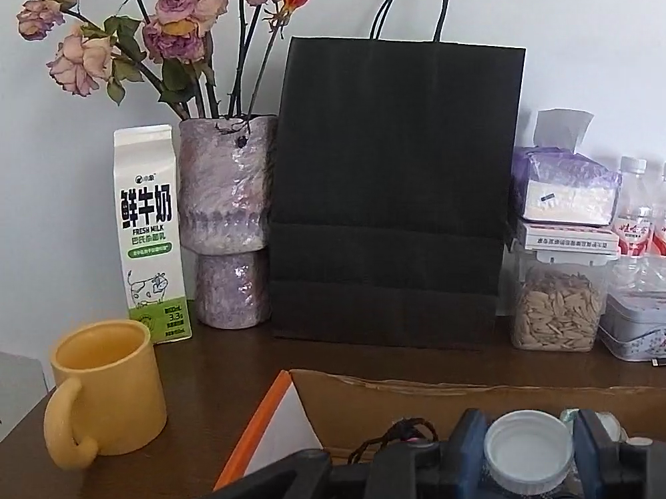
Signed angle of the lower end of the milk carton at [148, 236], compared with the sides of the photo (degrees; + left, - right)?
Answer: -4
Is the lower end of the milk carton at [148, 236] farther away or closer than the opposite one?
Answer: Farther away.
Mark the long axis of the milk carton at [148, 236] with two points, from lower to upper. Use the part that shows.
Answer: [162, 346] and [145, 126]
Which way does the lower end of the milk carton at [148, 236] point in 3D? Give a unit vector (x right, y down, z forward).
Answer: x=0.02, y=0.97, z=0.23
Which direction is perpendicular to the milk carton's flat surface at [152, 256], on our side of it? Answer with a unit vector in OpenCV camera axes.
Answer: x=0.43, y=0.22, z=-0.88
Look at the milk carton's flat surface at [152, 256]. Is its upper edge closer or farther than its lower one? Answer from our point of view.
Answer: Closer.
